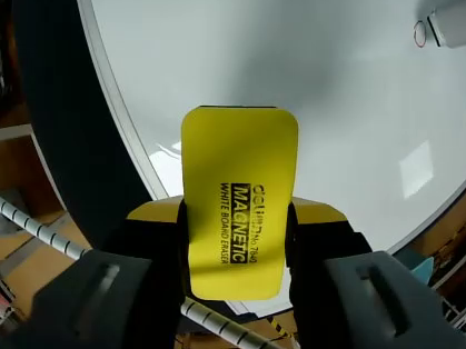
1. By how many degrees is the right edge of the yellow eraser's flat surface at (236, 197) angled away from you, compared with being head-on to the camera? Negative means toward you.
-1
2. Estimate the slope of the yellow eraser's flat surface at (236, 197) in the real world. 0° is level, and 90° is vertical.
4 degrees.
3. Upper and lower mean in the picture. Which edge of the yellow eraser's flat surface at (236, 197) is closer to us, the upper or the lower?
The upper edge.
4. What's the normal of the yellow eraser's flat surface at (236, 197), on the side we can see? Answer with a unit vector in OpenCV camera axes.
x=-0.03, y=0.28, z=-0.96
